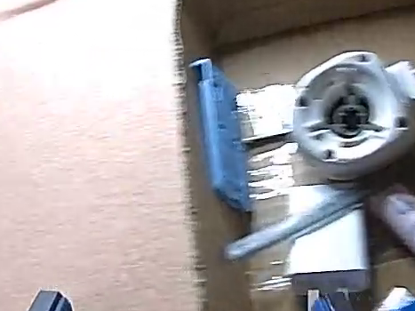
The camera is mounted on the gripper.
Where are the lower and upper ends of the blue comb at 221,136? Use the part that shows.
234,215 and 207,58

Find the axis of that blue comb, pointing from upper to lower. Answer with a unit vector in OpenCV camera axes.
[0.15, 0.92, -0.36]

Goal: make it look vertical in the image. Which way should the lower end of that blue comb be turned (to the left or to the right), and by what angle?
turn it 10° left

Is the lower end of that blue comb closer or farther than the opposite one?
closer

